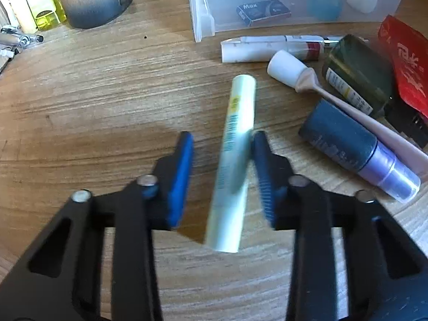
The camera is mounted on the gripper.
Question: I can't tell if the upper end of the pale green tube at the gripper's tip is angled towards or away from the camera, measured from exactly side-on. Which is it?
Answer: Away from the camera

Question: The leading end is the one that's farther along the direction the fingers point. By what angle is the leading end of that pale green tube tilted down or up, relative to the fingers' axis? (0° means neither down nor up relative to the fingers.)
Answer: Up by 34°

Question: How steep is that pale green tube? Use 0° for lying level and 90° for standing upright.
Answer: 0°

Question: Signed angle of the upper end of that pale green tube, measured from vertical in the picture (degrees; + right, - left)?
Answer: 9

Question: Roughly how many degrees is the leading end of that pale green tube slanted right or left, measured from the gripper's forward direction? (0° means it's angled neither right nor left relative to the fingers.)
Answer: Right by 11°

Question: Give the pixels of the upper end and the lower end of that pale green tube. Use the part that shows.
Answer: (246,74) and (219,251)

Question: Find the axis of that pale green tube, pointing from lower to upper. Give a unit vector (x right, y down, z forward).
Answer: [0.18, -0.92, 0.34]

